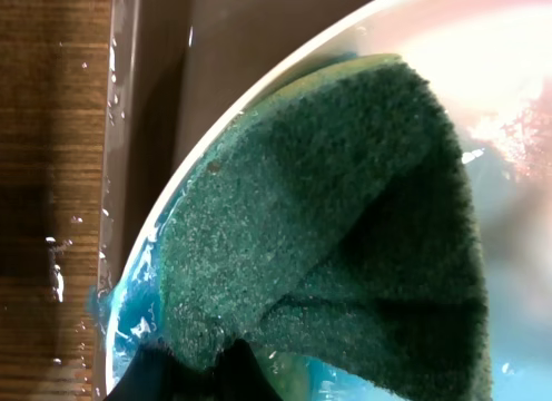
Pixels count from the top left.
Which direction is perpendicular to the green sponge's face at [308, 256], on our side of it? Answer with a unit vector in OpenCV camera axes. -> [0.49, 0.17, -0.86]
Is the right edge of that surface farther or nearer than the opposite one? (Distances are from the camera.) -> Farther.
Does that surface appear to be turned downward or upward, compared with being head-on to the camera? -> Downward.
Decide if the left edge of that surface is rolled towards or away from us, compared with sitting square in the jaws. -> Towards us.
